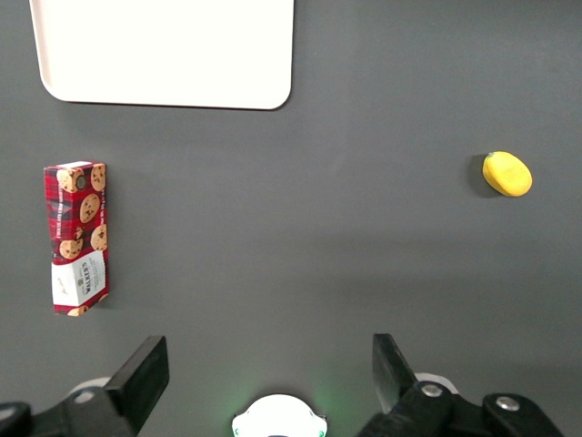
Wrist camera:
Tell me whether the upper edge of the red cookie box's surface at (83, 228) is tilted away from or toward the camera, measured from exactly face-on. Toward.
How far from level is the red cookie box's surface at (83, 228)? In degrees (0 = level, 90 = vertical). 80 deg.
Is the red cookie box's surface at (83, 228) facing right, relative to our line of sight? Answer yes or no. Yes.
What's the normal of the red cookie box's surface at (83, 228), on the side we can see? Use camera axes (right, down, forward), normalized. [0.98, 0.16, -0.14]
